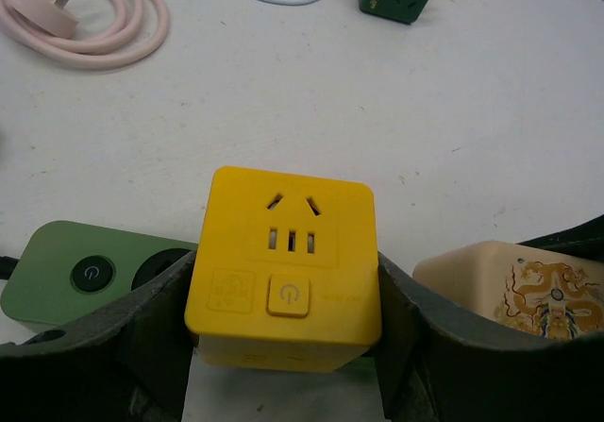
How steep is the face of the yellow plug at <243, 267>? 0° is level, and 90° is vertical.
4 degrees
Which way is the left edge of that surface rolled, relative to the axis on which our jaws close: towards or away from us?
Towards
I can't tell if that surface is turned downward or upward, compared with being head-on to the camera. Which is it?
Up
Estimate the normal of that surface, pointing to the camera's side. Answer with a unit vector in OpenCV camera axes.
(0.17, -0.43, -0.89)
